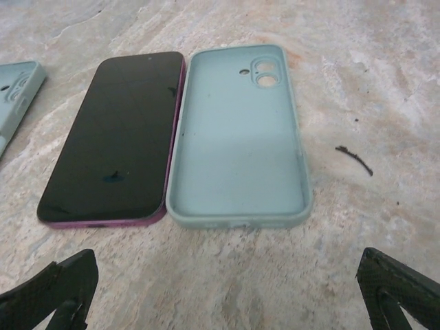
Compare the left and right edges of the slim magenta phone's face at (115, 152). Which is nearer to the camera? the right edge
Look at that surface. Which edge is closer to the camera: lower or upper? the lower edge
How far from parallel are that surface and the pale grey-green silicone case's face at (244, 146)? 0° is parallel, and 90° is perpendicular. 1 deg
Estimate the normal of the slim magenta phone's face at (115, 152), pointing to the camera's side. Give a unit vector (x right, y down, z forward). (-0.10, -0.57, -0.81)
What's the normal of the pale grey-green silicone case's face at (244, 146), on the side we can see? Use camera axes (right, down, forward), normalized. (-0.09, -0.59, -0.80)
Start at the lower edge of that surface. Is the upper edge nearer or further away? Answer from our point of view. further away
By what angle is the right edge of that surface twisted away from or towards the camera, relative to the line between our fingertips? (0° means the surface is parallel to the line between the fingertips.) towards the camera by 4 deg
